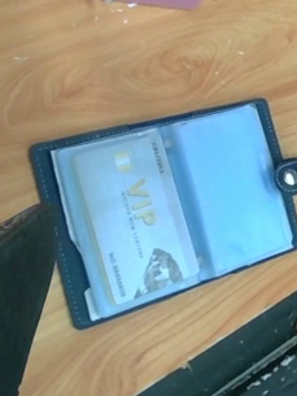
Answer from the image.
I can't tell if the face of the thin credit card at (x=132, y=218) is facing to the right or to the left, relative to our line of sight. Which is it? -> Right
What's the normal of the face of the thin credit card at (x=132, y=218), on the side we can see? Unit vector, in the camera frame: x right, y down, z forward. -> (0.35, -0.08, -0.93)
